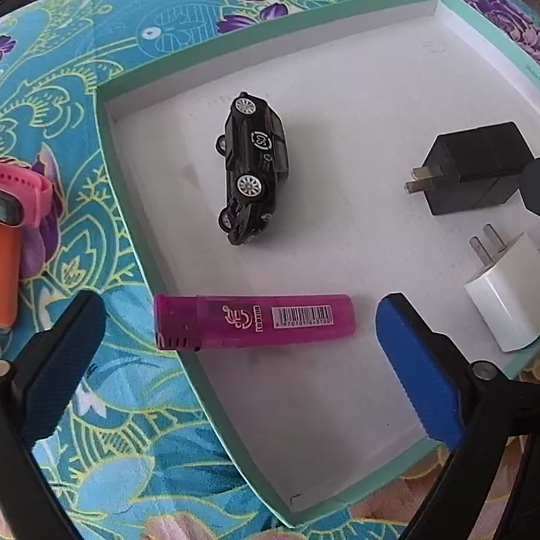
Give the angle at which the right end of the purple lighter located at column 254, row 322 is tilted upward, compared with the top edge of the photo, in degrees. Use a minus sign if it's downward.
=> 2
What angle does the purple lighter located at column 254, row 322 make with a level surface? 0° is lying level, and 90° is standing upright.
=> 21°
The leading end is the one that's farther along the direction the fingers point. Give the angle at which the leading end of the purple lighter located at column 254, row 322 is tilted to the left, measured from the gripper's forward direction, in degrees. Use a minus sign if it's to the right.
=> -74
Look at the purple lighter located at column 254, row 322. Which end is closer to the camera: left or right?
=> Left
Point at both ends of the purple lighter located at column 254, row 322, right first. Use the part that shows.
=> column 354, row 314 and column 154, row 323
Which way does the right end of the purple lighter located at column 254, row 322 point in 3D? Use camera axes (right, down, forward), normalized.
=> x=0.91, y=0.01, z=0.41
